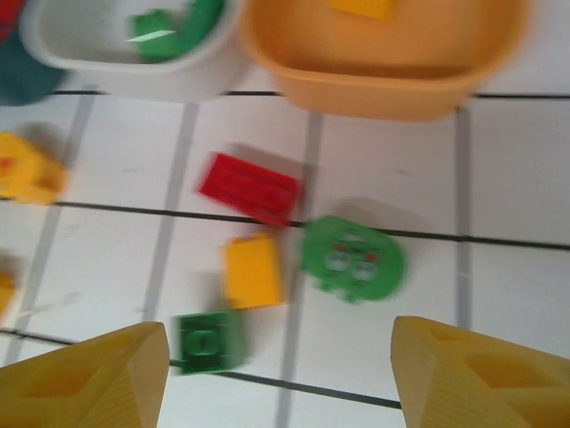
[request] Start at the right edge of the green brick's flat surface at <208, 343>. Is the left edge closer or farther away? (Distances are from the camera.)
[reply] Farther away
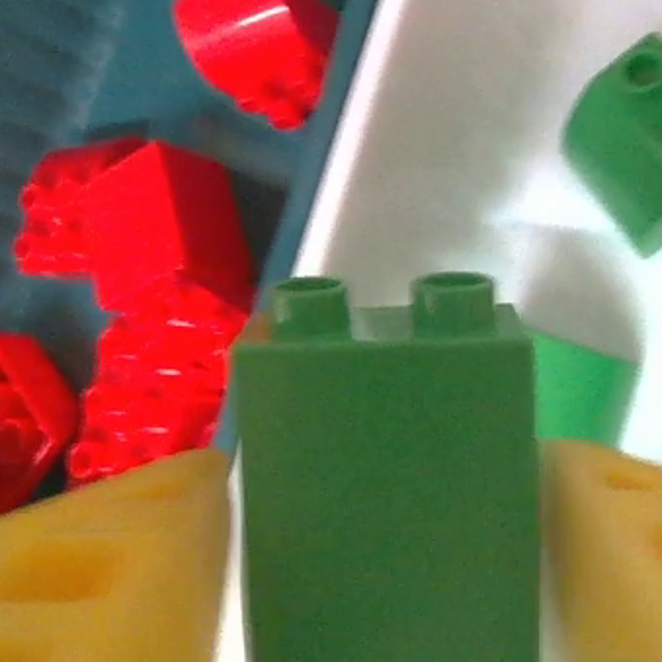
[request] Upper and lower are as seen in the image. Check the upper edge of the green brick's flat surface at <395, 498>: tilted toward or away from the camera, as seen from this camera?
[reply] Toward
